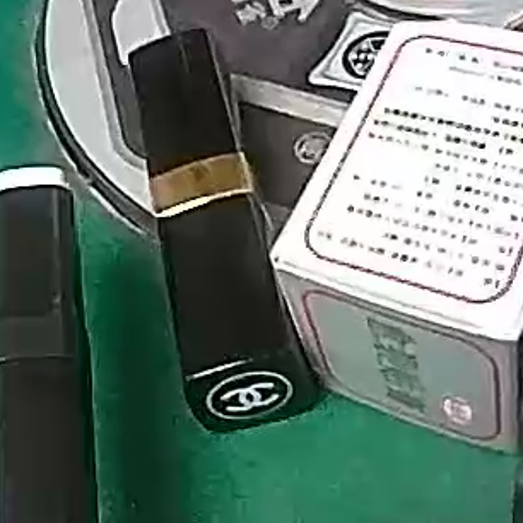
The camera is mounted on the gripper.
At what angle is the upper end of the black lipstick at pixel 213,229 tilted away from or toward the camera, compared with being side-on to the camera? 41 deg away.
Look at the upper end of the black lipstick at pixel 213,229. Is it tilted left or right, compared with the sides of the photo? Left.
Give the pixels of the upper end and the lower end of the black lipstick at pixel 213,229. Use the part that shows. 175,30 and 246,429
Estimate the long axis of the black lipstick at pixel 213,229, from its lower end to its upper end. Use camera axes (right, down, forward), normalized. [-0.16, -0.78, 0.60]
